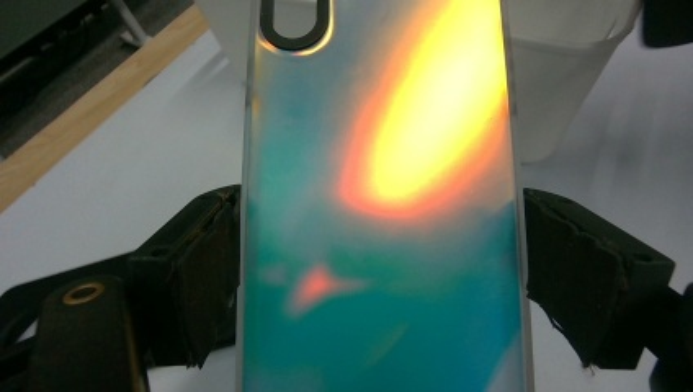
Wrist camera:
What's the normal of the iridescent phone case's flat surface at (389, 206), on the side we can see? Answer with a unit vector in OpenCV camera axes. [0.02, -0.15, -0.99]
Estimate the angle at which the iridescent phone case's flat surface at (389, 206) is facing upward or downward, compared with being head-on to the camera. up by 7°
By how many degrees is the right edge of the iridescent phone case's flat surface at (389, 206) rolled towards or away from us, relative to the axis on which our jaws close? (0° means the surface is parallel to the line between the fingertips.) away by 1°
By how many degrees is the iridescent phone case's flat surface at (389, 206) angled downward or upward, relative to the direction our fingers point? up by 26°
